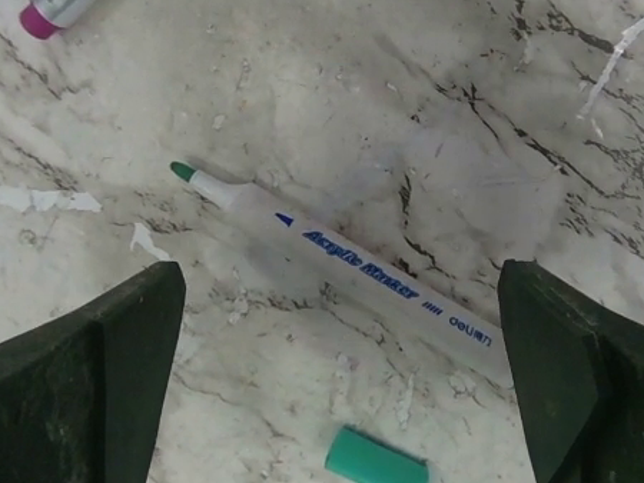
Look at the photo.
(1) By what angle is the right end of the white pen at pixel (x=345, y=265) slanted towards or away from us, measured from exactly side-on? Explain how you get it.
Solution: Ends: right (x=519, y=372); left (x=174, y=160)
Axis, left to right (right, down, forward): [0.85, 0.52, -0.09]
Result: 2° towards us
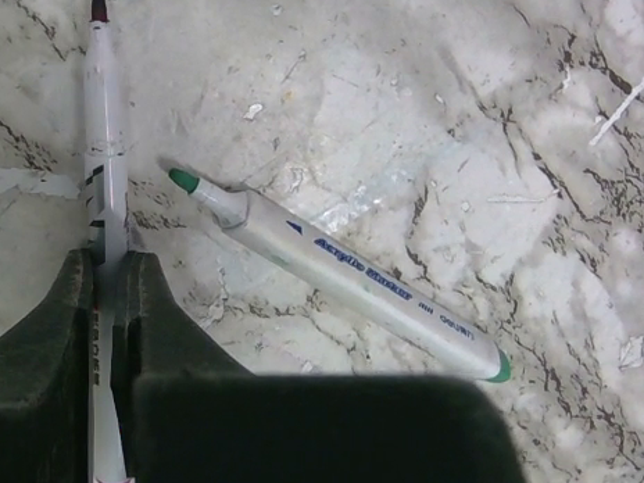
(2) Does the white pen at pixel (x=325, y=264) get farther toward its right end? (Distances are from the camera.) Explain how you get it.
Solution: Ends: right (x=510, y=376); left (x=170, y=170)
Axis, left to right (right, down, forward): [0.75, 0.47, 0.47]
Result: Yes
